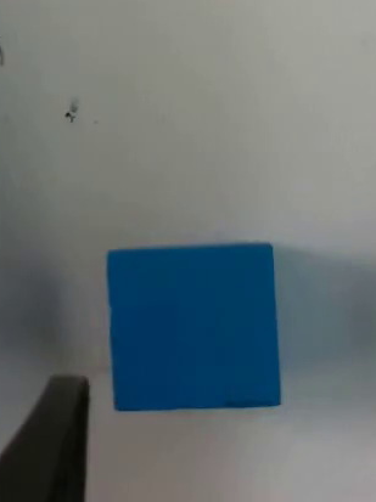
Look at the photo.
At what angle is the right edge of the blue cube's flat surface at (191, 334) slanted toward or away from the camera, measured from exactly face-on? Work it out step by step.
Normal (right, down, forward): [0.00, -0.02, -1.00]
Result: 0 degrees.
